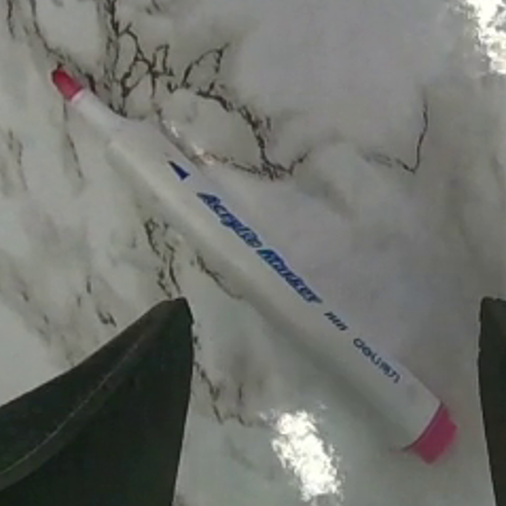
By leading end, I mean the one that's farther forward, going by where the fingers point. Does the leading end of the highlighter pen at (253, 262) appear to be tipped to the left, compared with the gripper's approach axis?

Yes

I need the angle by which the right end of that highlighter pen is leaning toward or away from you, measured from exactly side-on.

Toward by 5 degrees

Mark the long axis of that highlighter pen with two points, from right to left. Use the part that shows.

(447, 448) and (54, 70)

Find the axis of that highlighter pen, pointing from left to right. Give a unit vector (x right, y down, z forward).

x=0.72, y=0.69, z=-0.09

